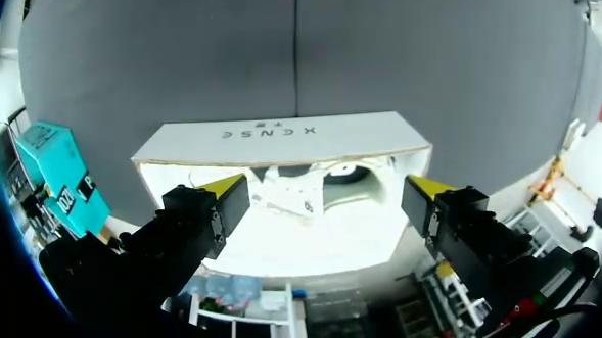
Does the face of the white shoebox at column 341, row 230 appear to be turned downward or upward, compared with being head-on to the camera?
Down.
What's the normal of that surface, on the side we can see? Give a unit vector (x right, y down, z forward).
[0.03, 0.62, -0.78]
